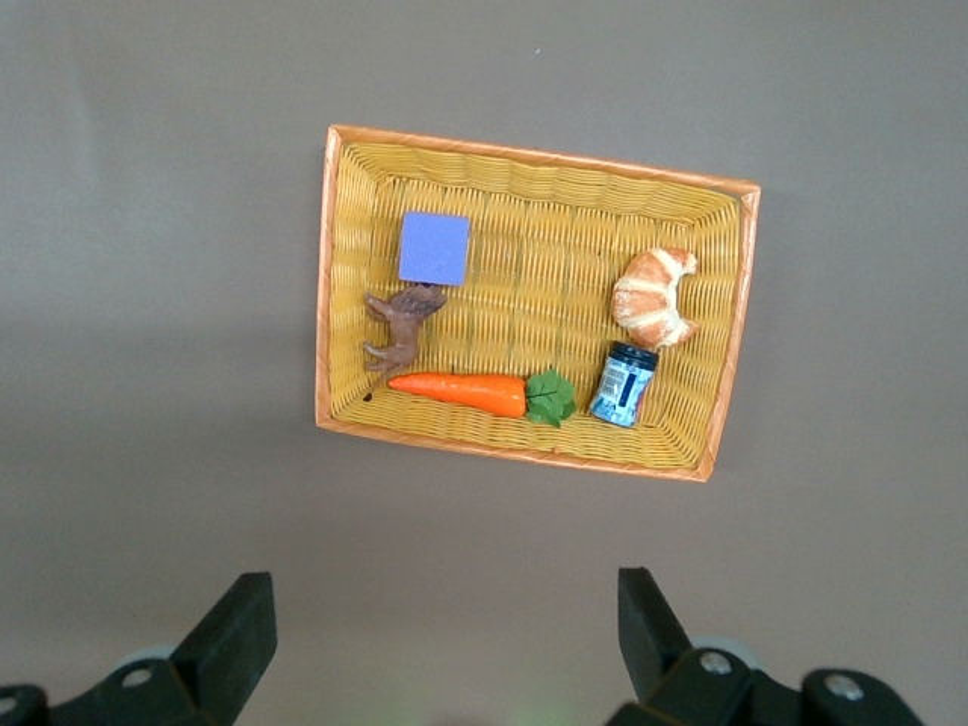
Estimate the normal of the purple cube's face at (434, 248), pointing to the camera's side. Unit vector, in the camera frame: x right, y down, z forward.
(0.07, 0.21, -0.97)
